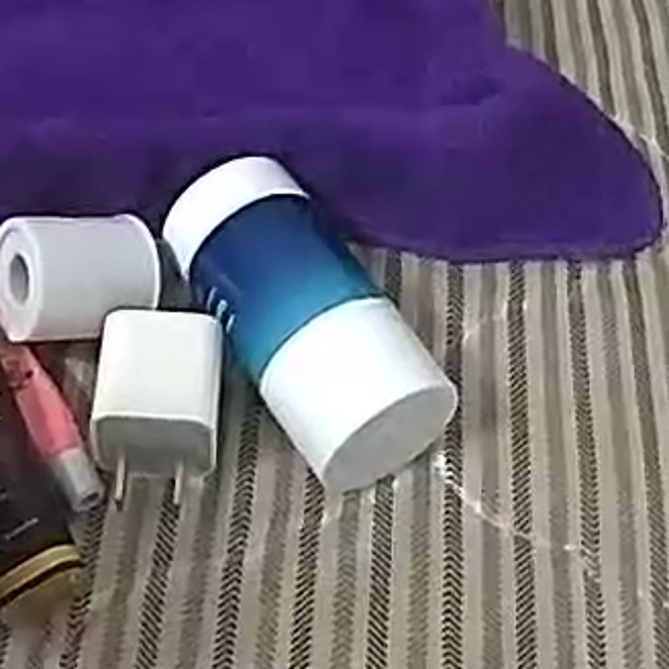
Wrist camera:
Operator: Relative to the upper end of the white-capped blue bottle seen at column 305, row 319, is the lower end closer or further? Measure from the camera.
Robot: Closer.
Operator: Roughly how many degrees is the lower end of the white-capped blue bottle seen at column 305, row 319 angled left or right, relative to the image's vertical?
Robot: 35° right.
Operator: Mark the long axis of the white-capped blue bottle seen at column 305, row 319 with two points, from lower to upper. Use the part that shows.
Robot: column 406, row 464 and column 204, row 173
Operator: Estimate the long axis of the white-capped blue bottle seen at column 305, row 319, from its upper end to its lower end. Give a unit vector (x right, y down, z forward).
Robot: [0.52, 0.75, -0.41]
